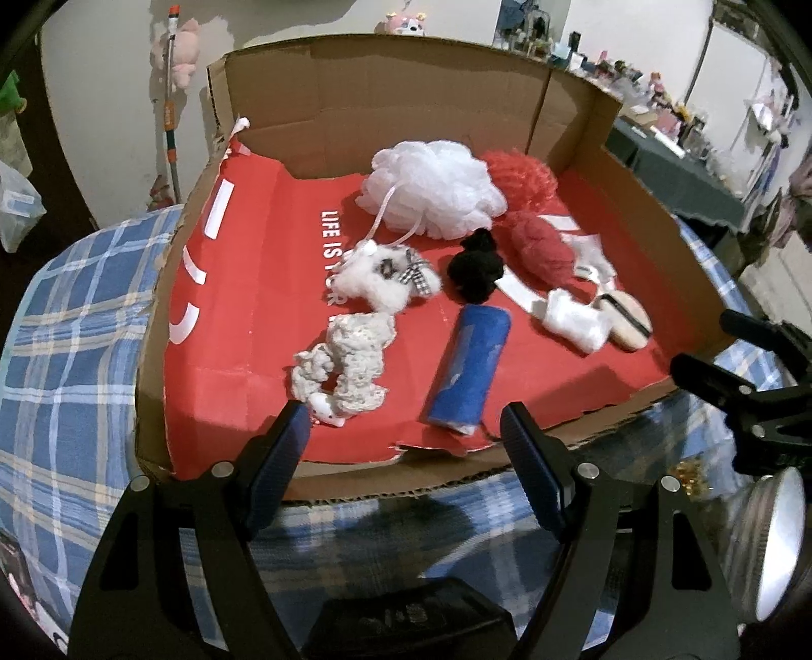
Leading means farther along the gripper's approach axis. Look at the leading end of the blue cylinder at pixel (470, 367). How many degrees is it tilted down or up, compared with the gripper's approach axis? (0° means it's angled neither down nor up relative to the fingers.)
42 degrees up
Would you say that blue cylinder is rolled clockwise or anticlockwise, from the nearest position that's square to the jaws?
Clockwise
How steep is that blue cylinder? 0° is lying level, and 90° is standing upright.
2 degrees
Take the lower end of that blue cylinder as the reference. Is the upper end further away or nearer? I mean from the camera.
Further away
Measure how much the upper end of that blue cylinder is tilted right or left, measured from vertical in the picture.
16 degrees right
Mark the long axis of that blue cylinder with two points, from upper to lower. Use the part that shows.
(487, 304) and (452, 430)
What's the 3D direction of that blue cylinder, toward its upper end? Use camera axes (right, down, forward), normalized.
(0.34, -0.80, 0.50)
